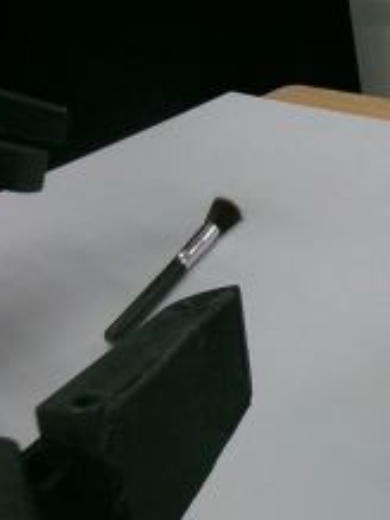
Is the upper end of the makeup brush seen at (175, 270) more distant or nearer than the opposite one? More distant
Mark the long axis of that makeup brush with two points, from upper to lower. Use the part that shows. (235, 205) and (109, 341)
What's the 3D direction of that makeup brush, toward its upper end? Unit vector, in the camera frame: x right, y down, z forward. x=0.51, y=-0.62, z=0.60
